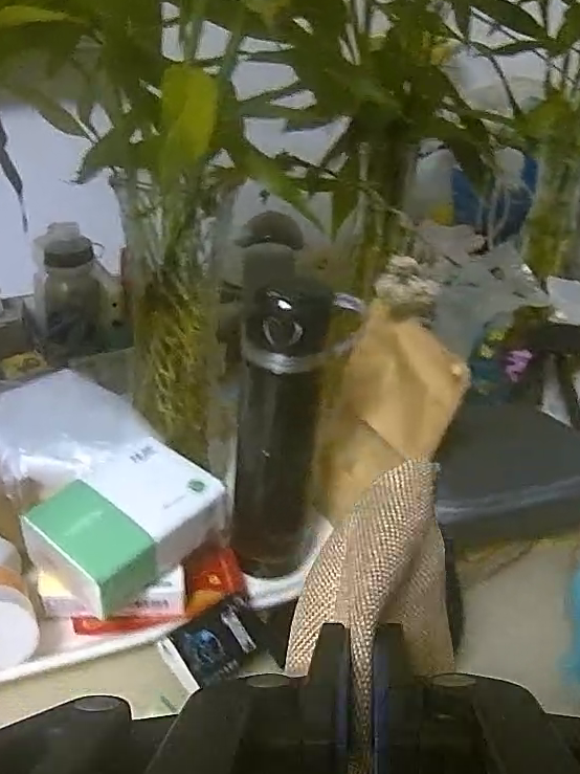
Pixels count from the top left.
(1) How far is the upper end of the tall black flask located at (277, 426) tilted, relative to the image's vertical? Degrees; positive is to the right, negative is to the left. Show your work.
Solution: Ends: upper (293, 275); lower (264, 577)
Result: 6
